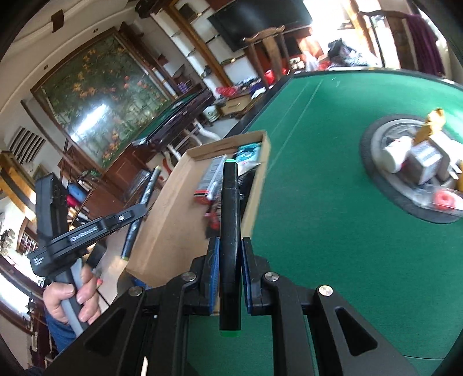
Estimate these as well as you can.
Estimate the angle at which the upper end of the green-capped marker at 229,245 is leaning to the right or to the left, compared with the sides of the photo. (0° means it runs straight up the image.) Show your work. Ends: upper 230,159; lower 229,330
Result: 0°
